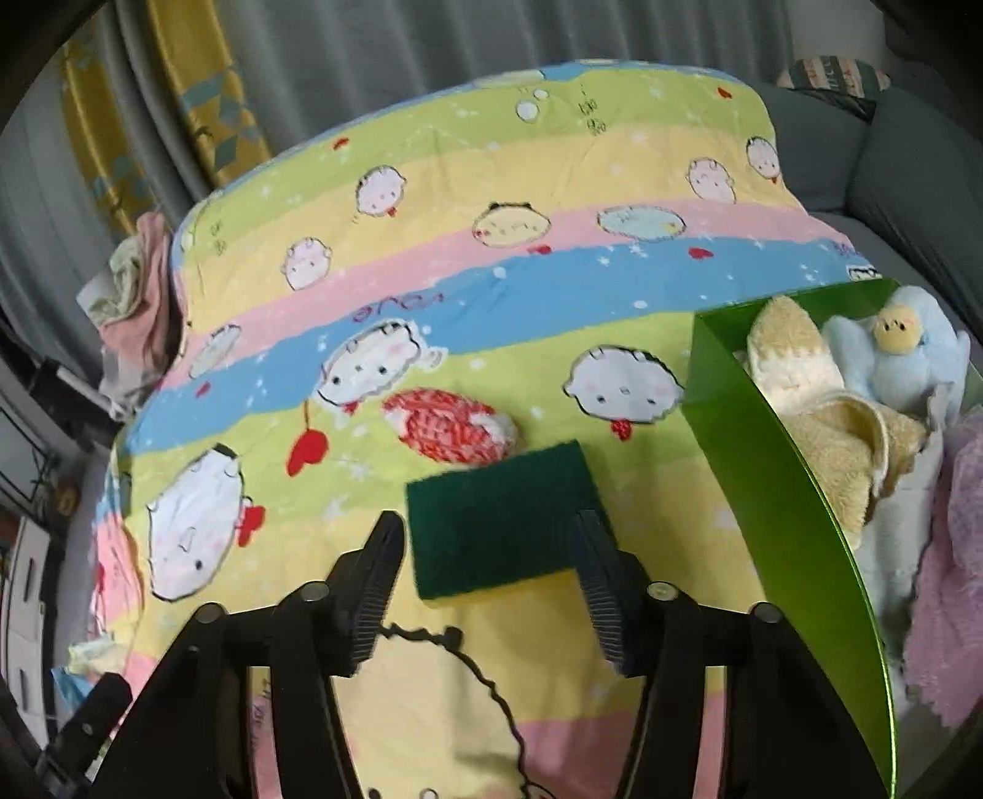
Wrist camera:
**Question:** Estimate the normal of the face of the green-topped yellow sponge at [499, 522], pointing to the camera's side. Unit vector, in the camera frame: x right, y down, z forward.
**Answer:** (-0.17, -0.63, -0.75)

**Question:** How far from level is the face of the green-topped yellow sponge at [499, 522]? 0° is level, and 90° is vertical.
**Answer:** 4 degrees

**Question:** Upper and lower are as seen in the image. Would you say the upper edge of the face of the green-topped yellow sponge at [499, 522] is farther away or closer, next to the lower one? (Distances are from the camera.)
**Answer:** farther away

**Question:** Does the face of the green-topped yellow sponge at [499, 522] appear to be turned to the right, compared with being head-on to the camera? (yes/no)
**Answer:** no

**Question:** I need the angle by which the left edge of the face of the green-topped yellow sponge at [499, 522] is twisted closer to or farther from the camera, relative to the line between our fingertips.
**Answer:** farther from the camera by 10 degrees

